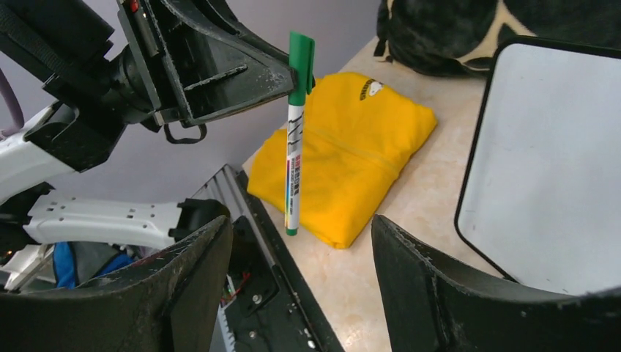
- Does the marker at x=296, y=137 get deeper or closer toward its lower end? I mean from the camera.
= deeper
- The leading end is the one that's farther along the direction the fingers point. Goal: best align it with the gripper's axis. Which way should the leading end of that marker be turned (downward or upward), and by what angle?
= turn it 66 degrees downward
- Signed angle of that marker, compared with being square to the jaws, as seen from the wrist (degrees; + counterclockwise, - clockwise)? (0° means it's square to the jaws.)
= -5
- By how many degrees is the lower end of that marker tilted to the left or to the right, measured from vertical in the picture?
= 4 degrees to the left
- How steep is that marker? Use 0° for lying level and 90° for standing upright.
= 45 degrees
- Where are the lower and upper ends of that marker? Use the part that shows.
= x=289, y=235 and x=303, y=32
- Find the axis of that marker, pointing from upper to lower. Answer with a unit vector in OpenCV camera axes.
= x=-0.09, y=0.90, z=0.43
